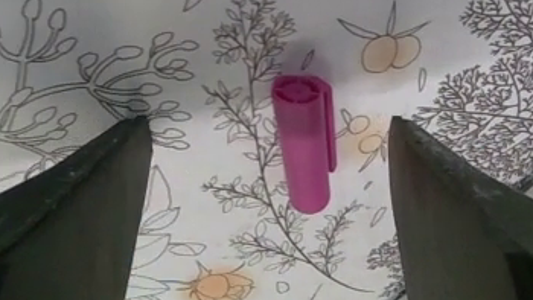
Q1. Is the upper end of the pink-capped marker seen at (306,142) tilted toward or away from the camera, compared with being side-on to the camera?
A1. toward

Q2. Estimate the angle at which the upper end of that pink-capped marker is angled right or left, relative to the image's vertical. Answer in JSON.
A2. {"direction": "left", "degrees": 3}

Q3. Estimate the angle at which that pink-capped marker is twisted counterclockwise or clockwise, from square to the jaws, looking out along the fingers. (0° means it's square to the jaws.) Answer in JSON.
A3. {"direction": "counterclockwise", "degrees": 4}

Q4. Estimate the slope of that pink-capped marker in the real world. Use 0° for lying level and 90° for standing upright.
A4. 3 deg

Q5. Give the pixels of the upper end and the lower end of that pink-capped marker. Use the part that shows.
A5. (302,73) and (310,213)

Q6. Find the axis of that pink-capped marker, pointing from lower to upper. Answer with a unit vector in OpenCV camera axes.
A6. x=-0.08, y=-0.70, z=-0.71

